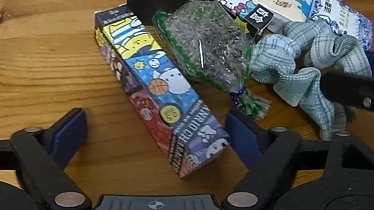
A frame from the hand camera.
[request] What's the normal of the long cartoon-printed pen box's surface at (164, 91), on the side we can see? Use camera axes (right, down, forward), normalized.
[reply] x=0.14, y=-0.44, z=-0.89
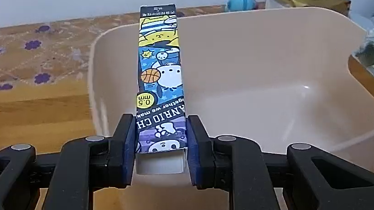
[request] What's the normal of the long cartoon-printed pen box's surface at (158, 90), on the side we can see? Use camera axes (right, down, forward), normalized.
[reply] x=-0.01, y=-0.63, z=-0.77
